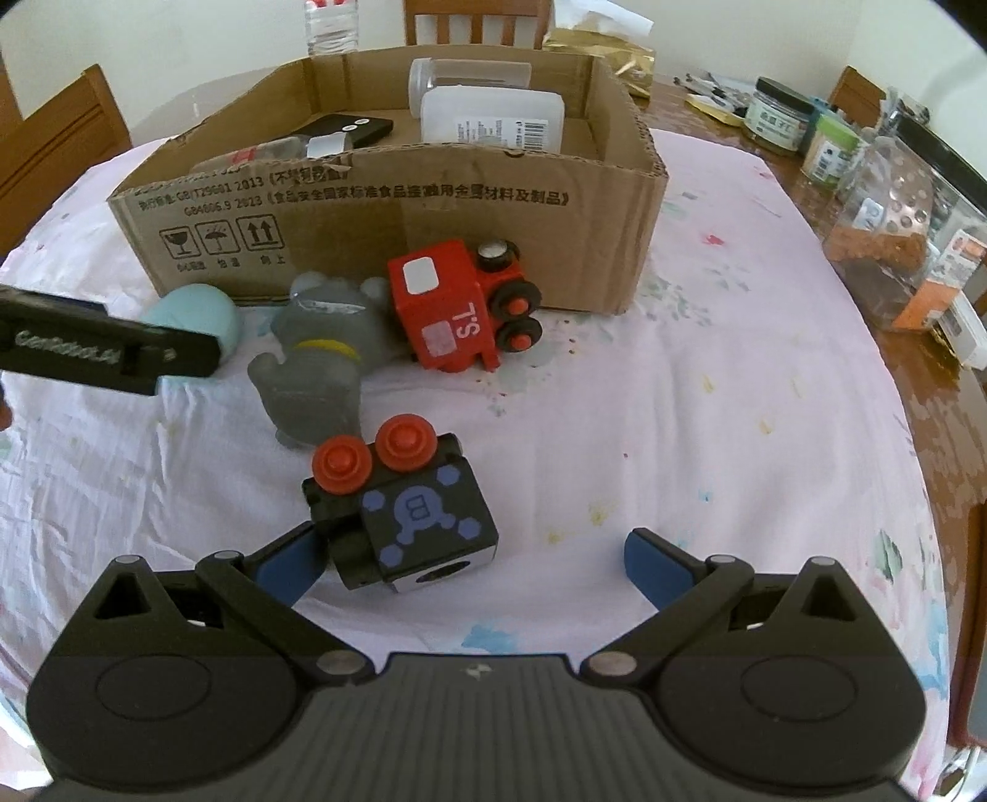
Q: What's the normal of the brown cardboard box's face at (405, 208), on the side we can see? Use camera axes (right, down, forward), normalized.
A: (-0.07, 0.81, -0.58)
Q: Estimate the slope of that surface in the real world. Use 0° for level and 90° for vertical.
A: 89°
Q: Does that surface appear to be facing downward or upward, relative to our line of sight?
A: downward
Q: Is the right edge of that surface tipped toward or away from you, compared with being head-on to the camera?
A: toward me
